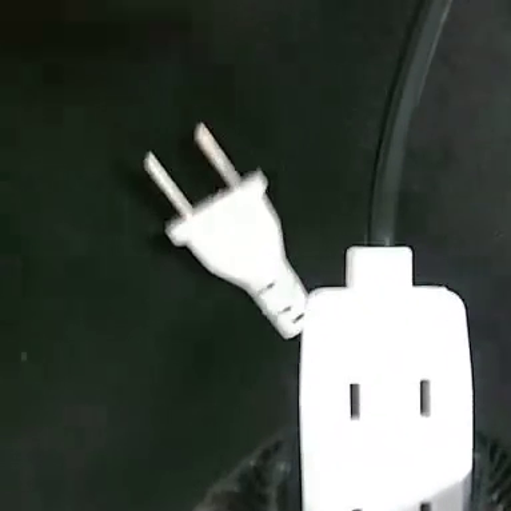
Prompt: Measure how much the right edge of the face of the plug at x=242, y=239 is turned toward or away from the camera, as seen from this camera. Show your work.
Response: Normal (right, down, forward): x=0.02, y=0.38, z=-0.93
Result: 0 degrees

